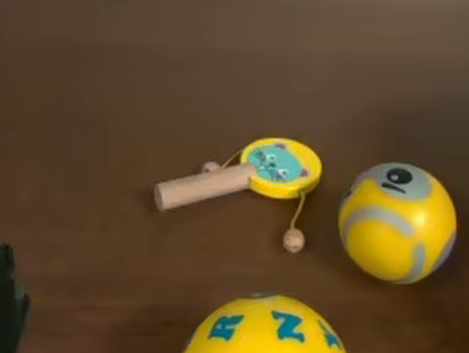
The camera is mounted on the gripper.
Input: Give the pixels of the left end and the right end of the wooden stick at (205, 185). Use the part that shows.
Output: (155, 198) and (254, 173)
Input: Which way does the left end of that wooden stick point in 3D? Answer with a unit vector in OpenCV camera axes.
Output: (-0.90, 0.21, -0.38)
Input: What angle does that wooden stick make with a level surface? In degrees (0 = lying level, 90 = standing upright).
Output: 5 degrees
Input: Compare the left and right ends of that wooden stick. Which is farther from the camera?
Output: right
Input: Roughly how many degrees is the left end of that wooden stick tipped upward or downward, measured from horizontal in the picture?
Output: down by 14 degrees
